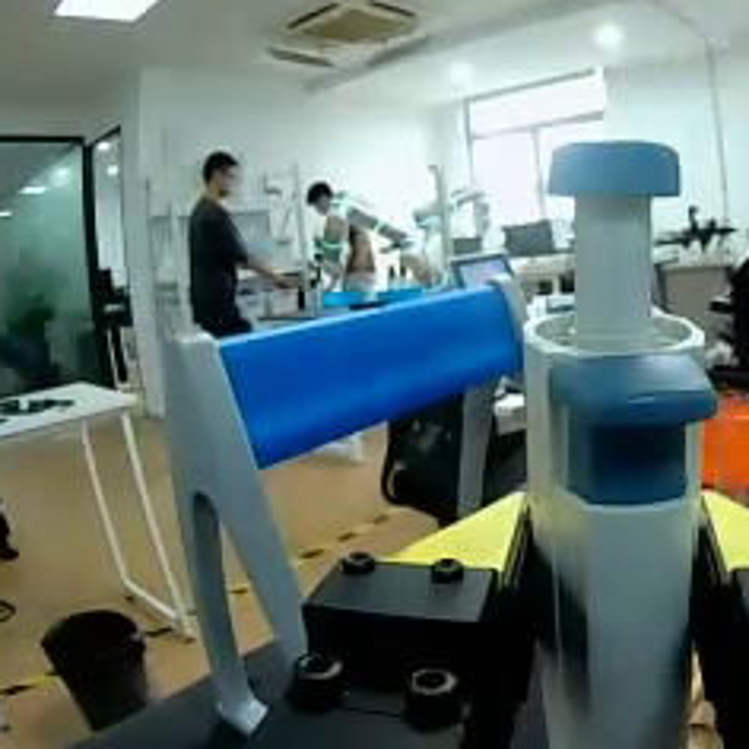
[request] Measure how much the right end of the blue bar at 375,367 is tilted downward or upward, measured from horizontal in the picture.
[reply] 17° upward
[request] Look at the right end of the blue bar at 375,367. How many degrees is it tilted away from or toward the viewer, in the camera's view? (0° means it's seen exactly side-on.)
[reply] 45° away from the viewer
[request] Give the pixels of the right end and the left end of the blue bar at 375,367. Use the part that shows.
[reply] 514,324 and 236,408
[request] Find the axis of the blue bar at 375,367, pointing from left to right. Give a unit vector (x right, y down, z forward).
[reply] x=0.70, y=-0.22, z=0.68
